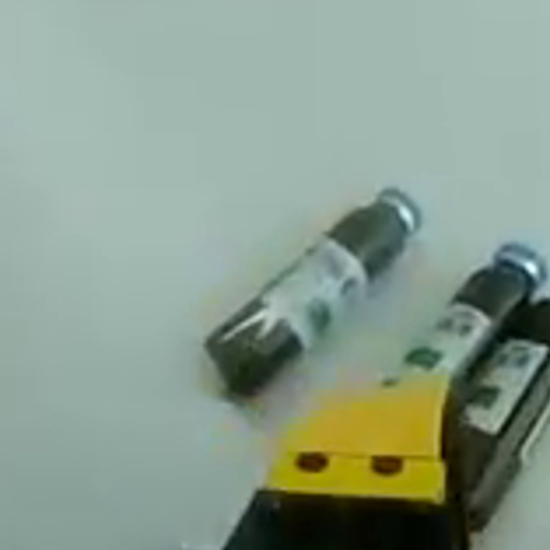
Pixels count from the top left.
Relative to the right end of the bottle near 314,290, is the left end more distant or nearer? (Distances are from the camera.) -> nearer
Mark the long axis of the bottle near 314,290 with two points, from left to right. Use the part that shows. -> 217,378 and 411,201
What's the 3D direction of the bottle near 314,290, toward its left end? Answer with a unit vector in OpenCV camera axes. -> [-0.72, 0.63, -0.30]
